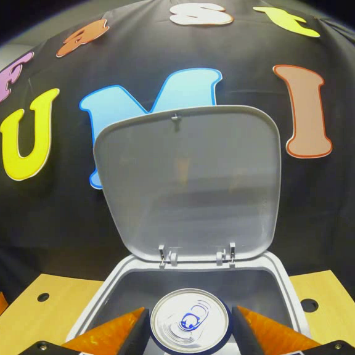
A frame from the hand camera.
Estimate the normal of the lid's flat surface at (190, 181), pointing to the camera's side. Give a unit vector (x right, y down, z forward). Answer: [-0.19, 0.24, -0.95]
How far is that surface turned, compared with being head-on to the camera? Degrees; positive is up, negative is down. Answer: -16
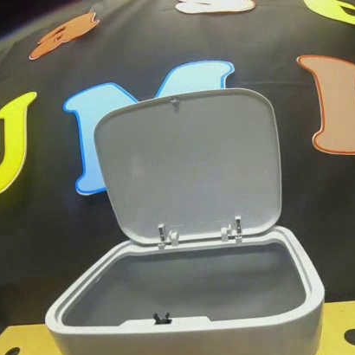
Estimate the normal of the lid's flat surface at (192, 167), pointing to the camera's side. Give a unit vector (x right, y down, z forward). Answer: [-0.22, 0.14, -0.97]
